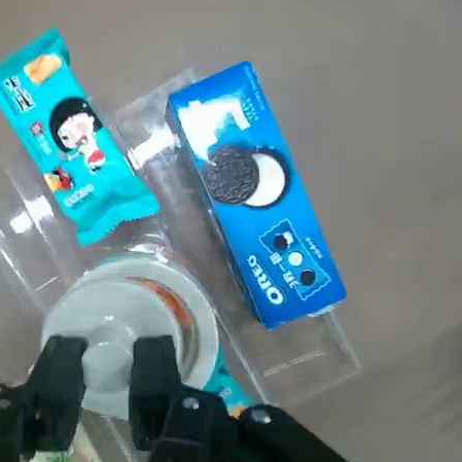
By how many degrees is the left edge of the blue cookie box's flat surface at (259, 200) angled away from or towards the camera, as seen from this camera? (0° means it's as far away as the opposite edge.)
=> 14° towards.
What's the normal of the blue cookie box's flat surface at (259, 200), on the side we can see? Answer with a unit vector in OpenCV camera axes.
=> x=0.17, y=0.05, z=-0.98
